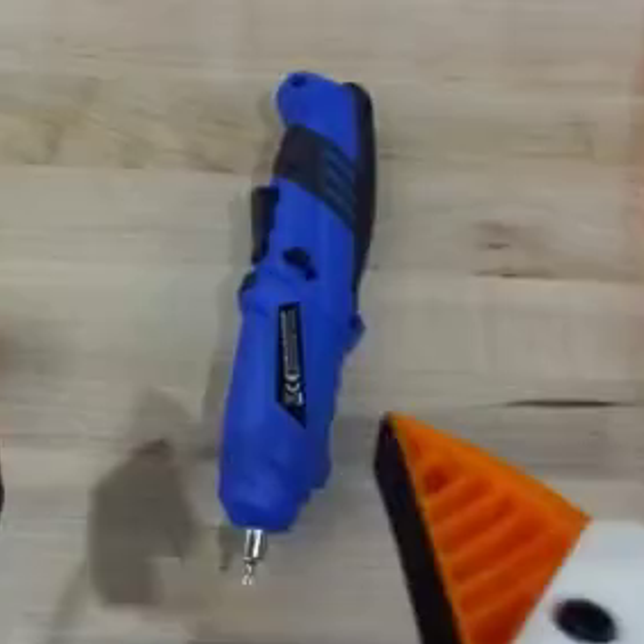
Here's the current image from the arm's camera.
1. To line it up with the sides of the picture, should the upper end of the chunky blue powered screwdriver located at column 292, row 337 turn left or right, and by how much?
Turn it left by 11 degrees
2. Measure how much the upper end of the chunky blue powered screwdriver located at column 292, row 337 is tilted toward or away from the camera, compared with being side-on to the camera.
Away from the camera by 15 degrees
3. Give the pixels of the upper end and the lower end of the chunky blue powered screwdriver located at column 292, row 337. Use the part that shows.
column 342, row 77 and column 246, row 583
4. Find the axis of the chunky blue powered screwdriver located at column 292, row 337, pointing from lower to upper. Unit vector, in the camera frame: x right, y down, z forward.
(0.17, -0.95, 0.26)
